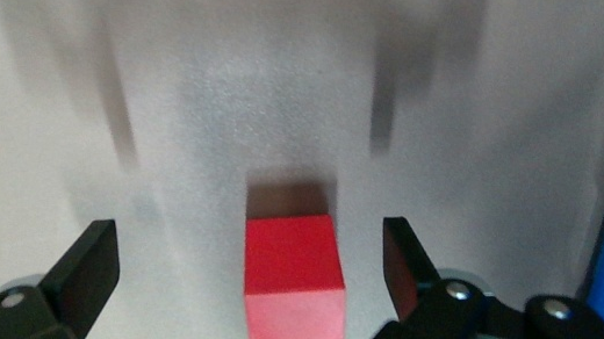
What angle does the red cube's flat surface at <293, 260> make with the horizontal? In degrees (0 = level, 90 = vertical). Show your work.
Normal (right, down, forward): [-0.01, -0.82, -0.57]
Up: [0.09, 0.62, -0.78]
Result: 86°
